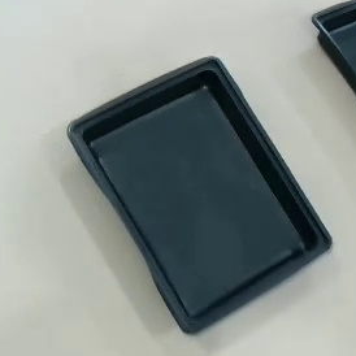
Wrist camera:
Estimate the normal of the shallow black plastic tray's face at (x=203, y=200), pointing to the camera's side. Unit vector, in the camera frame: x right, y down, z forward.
[0.09, -0.27, -0.96]
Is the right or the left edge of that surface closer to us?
The left edge.
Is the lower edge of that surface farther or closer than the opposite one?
Closer.
